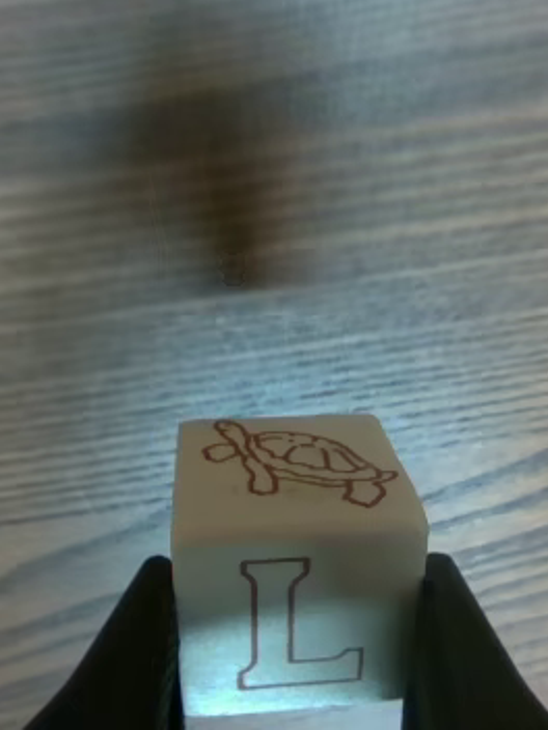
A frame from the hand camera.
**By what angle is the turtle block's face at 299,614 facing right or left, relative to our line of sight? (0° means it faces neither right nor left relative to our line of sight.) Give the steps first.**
Normal (right, down, forward): x=0.04, y=0.36, z=-0.93
Result: 5° right.

